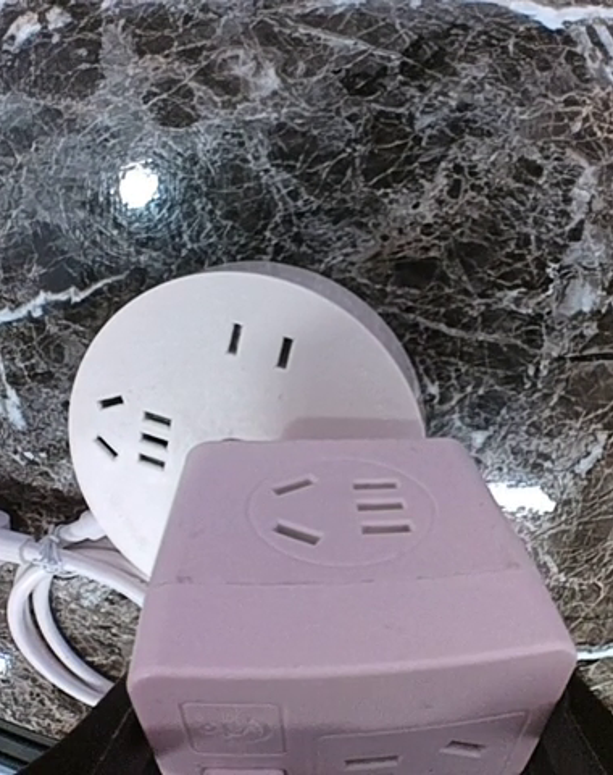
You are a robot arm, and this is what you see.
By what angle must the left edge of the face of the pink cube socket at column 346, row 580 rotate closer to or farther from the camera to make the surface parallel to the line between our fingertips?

turn it farther from the camera by 4 degrees

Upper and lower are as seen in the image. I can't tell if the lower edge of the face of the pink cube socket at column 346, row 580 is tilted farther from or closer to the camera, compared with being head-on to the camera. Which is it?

closer to the camera

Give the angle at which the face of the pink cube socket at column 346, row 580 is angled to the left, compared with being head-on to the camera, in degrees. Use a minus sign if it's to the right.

-4

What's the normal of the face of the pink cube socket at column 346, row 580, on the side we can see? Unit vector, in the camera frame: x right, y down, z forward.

x=0.02, y=-0.92, z=-0.39

